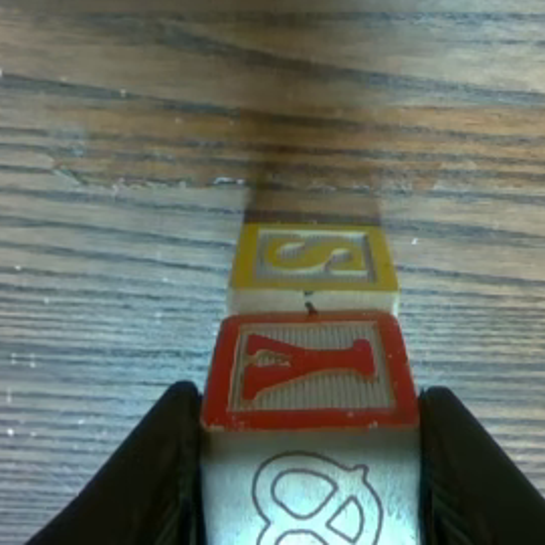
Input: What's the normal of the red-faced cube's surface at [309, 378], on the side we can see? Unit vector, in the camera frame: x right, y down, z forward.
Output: (-0.01, -0.88, -0.47)
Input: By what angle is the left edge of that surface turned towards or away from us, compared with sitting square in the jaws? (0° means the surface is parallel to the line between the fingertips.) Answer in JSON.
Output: {"direction": "towards", "degrees": 1}
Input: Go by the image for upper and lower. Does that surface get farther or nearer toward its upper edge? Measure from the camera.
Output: farther
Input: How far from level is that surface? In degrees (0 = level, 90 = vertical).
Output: 88 deg
